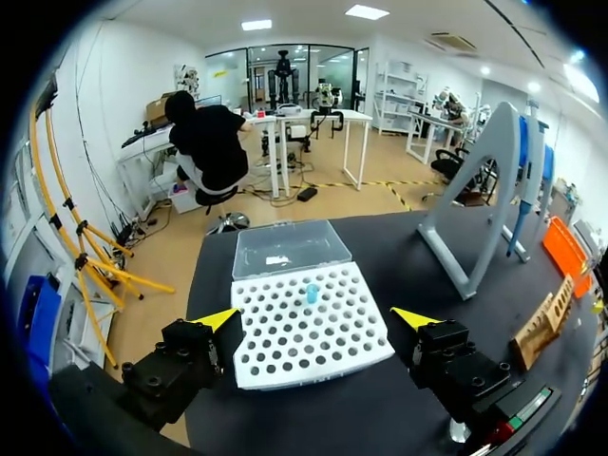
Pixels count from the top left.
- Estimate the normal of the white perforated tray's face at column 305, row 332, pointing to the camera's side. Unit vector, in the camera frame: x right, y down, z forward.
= (0.02, -0.76, -0.65)
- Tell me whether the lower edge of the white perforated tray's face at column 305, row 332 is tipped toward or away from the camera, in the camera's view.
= Toward the camera
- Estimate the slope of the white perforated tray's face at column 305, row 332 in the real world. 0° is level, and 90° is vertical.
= 2 deg
